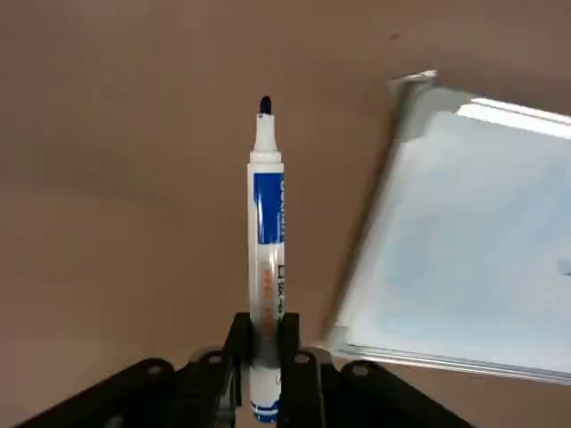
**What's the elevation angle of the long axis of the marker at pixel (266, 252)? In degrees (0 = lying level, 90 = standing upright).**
20°

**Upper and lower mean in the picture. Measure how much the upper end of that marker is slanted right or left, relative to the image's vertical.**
0°

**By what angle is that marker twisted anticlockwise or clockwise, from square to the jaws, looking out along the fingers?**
clockwise by 1°

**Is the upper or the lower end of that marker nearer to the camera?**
the upper end

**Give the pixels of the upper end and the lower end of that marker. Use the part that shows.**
(266, 96) and (265, 422)

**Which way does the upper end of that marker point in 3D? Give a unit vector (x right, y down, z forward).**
[0.01, -1.00, -0.10]

